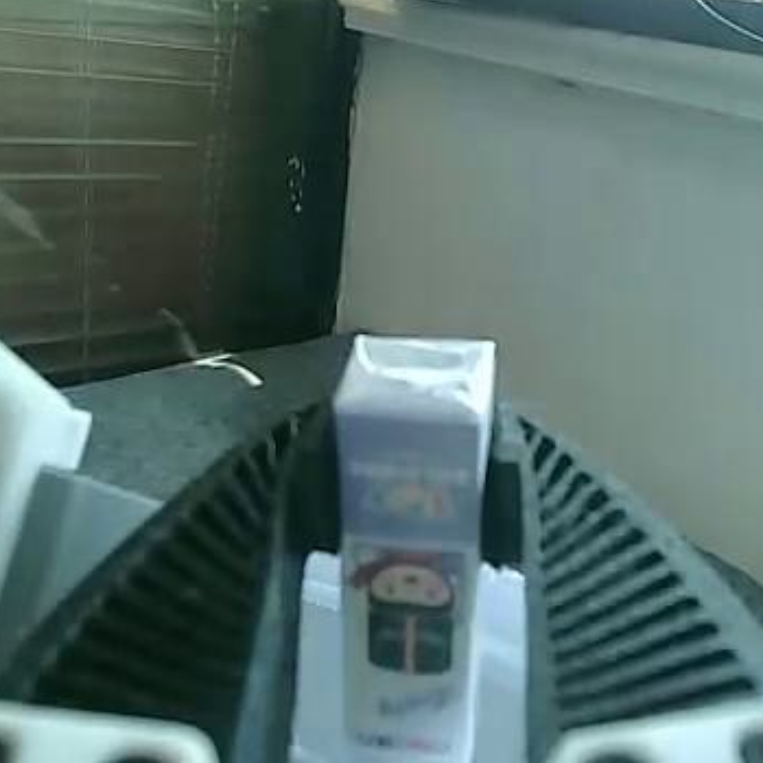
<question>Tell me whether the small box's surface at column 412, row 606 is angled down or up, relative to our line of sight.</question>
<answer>Down.</answer>
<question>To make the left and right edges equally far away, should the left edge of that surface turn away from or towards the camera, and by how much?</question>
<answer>Turn it 6° towards the camera.</answer>
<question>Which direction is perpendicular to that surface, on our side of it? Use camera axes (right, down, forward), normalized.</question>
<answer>x=-0.10, y=0.58, z=-0.81</answer>
